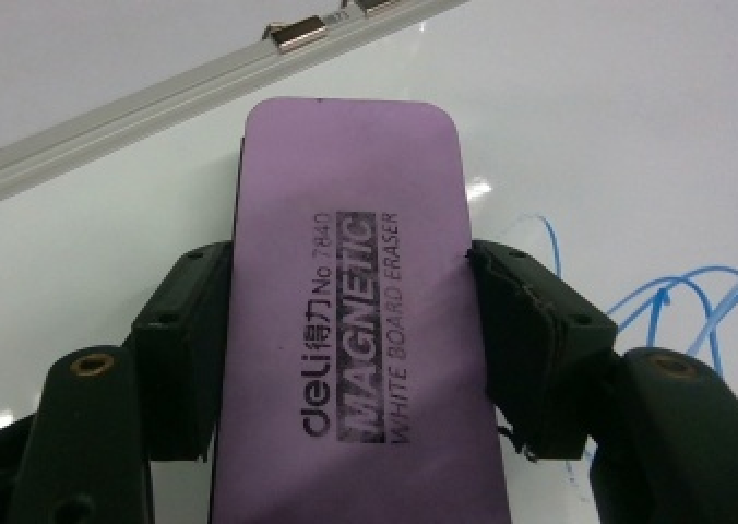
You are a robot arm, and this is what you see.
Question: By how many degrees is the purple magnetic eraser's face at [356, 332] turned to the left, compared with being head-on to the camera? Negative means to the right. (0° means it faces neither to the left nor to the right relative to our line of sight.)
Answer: -7

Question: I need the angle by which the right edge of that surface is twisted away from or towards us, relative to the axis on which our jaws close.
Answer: away by 1 degree

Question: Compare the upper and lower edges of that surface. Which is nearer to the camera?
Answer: lower

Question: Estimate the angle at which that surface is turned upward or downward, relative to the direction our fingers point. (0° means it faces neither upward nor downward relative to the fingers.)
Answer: up by 40 degrees

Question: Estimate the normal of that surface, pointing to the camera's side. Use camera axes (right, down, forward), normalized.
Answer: x=0.14, y=-0.39, z=-0.91

